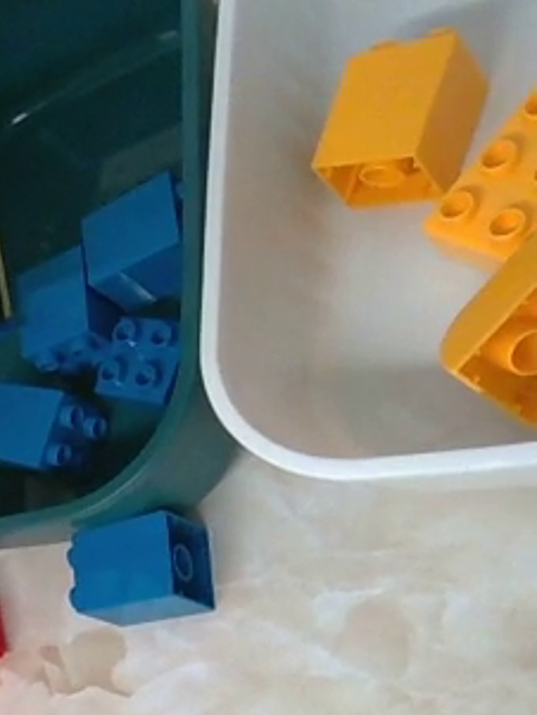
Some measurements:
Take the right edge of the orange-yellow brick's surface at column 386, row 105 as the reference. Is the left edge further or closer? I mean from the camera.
further

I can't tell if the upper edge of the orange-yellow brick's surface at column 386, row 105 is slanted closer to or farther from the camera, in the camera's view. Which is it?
farther

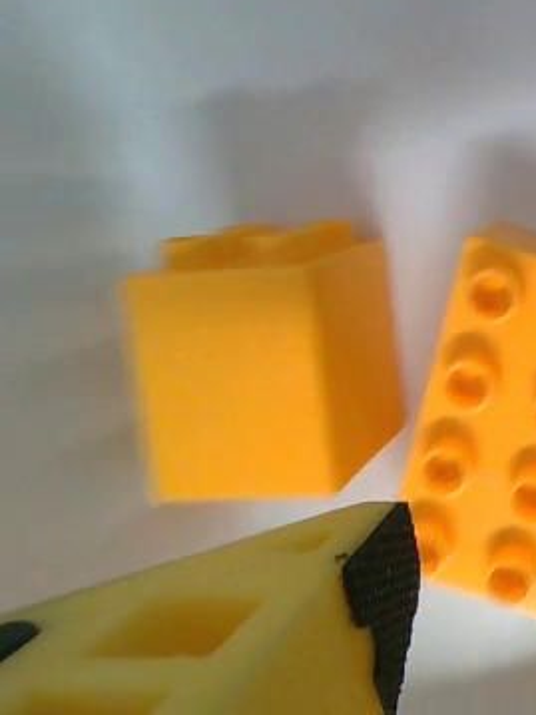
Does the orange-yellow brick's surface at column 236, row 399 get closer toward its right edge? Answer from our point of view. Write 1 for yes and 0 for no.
1

